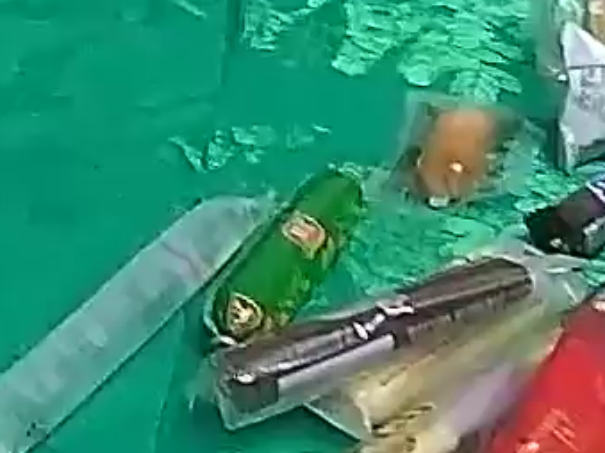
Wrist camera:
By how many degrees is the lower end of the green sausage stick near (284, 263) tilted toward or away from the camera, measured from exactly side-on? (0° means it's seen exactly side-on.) toward the camera by 47°
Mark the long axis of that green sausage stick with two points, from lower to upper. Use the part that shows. (206, 352) and (361, 174)
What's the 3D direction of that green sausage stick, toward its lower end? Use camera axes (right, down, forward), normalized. (-0.44, 0.50, -0.74)
